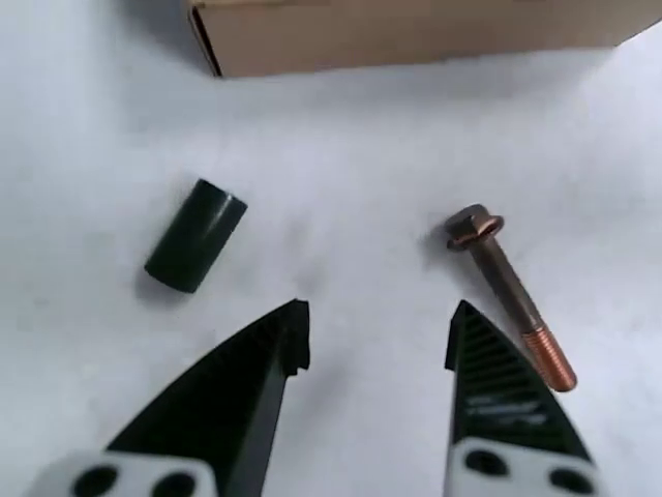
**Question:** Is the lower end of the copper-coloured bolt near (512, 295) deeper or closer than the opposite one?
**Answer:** deeper

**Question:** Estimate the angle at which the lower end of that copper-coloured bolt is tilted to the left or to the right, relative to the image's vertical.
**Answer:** 31 degrees right

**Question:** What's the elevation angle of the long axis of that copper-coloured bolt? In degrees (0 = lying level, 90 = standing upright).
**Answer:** 7 degrees

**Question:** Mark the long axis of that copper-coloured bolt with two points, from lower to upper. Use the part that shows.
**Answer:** (568, 391) and (461, 209)

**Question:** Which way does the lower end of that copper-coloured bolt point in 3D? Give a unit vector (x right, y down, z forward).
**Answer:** (0.53, 0.84, 0.10)

